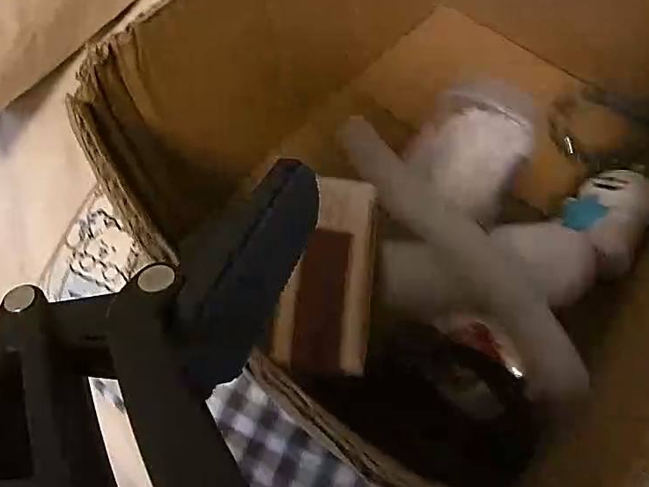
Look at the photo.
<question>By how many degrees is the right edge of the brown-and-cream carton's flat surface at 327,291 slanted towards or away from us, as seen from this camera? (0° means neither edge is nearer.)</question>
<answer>Towards us by 7 degrees.</answer>
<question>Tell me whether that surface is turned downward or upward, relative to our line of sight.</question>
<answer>Upward.</answer>
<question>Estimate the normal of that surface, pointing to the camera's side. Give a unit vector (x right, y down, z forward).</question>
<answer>x=-0.11, y=-0.33, z=-0.94</answer>
